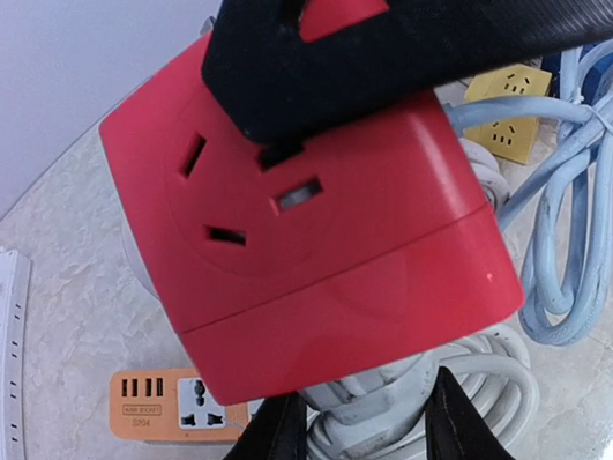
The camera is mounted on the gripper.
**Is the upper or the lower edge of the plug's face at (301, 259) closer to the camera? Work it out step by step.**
Normal (right, down, forward): x=-0.36, y=0.21, z=-0.91
Result: the upper edge

